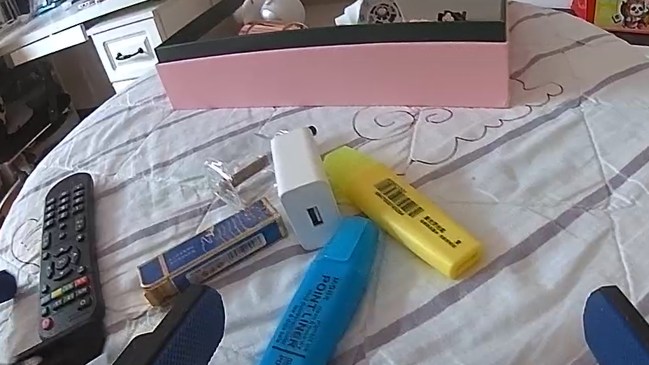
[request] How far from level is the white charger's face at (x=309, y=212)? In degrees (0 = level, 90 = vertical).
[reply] 86°
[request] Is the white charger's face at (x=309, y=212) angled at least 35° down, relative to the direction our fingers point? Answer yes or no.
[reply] No
